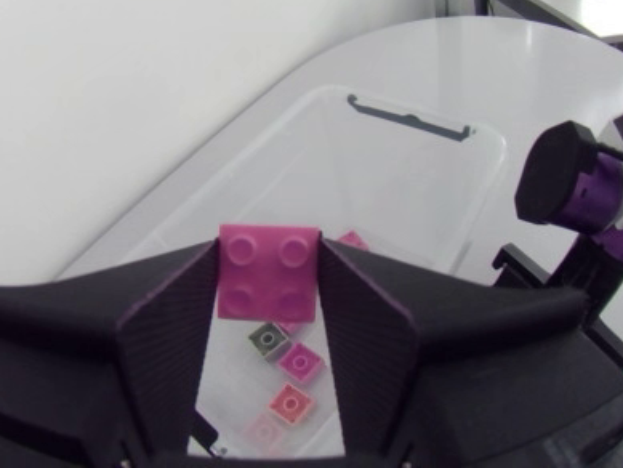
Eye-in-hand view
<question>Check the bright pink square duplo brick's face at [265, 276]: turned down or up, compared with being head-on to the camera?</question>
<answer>Down.</answer>
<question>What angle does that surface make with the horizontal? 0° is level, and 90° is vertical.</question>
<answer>49 deg.</answer>
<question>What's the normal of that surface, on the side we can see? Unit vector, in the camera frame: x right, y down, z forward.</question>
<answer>(0.08, 0.19, -0.98)</answer>
